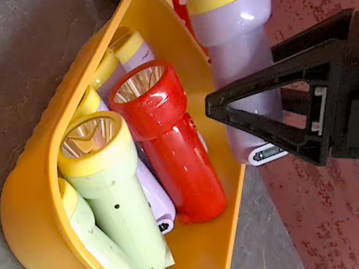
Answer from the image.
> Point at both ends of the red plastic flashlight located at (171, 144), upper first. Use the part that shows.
(136, 67) and (207, 221)
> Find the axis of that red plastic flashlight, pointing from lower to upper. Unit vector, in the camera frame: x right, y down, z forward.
(-0.35, -0.74, -0.57)
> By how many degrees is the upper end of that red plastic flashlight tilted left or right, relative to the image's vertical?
25° left
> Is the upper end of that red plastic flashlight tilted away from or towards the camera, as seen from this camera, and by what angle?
37° towards
